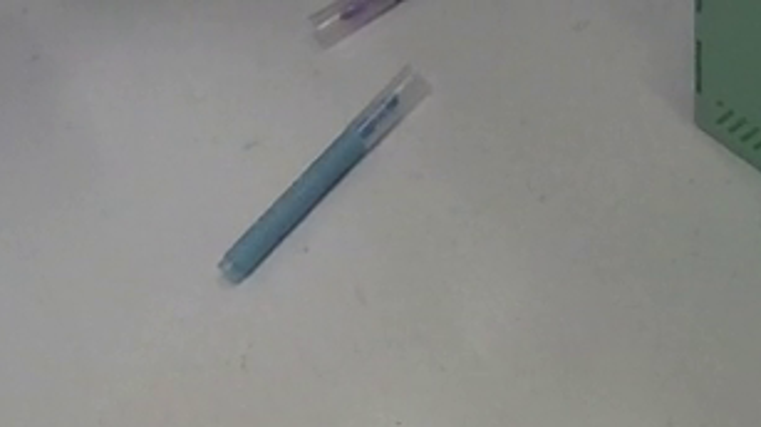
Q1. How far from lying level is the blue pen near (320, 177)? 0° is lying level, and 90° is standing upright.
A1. 3 degrees

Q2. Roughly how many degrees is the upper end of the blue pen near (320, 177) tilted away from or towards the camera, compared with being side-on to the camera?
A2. away by 22 degrees

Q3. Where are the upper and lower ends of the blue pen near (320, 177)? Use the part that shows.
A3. (419, 75) and (226, 275)

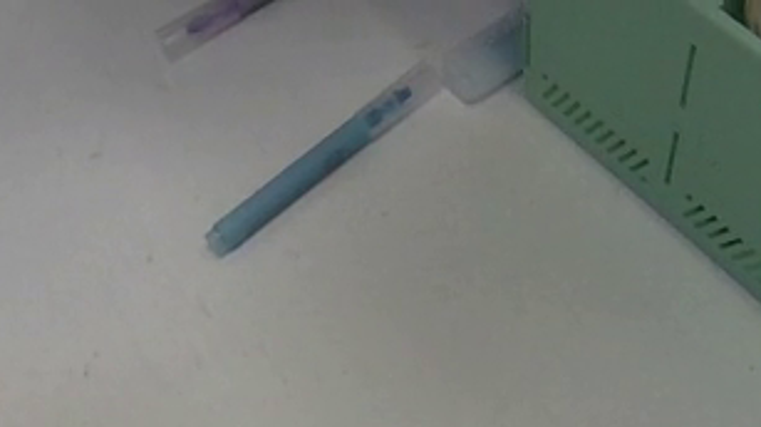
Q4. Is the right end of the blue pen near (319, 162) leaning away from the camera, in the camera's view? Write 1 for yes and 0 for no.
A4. 1

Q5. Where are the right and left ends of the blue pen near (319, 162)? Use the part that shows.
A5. (436, 71) and (209, 247)

